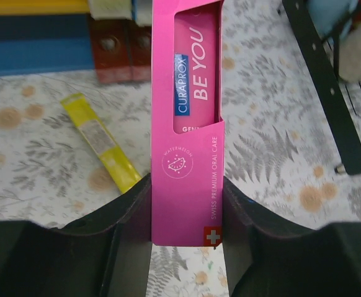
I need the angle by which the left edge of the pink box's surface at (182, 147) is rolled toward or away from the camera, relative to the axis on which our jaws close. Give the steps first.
Normal (right, down, forward): x=0.00, y=-0.01, z=-1.00
Line between the fingertips: x=1.00, y=0.00, z=-0.04
Result: 2 deg toward the camera.
